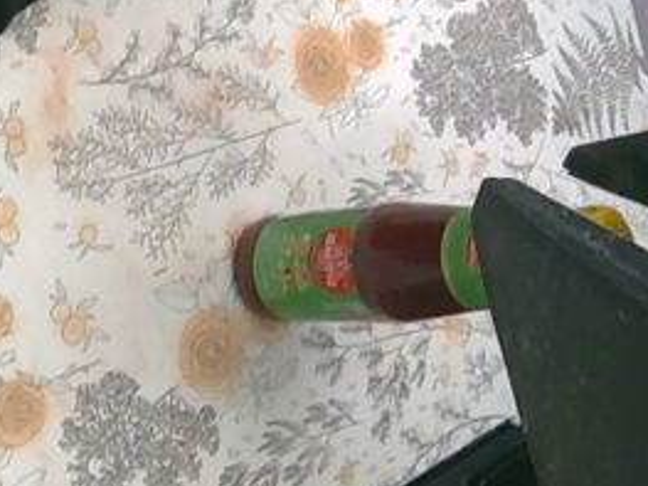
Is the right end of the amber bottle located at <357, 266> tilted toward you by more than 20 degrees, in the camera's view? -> Yes
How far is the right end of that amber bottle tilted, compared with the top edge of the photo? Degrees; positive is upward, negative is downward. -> 2
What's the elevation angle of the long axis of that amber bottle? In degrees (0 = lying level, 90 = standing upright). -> 87 degrees
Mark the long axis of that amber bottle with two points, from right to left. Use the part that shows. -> <483, 262> and <235, 270>
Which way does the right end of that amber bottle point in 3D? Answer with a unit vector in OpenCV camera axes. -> (0.74, -0.05, -0.67)
